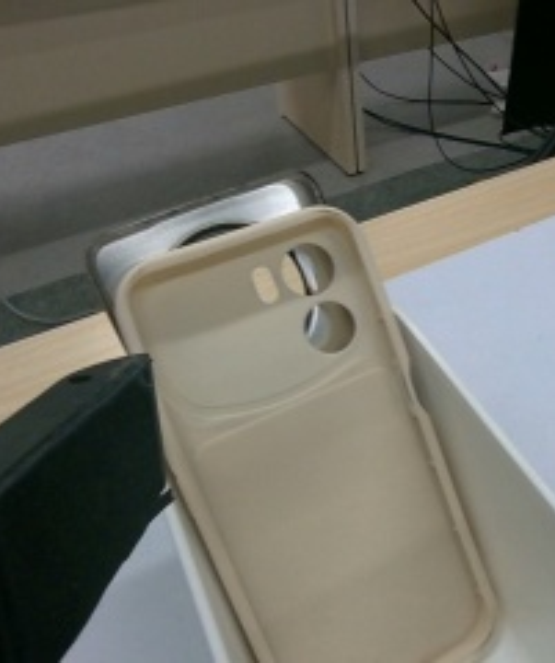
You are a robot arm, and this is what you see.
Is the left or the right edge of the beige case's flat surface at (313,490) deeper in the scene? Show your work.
Normal (right, down, forward): [0.14, -0.02, -0.99]
Result: The right edge.

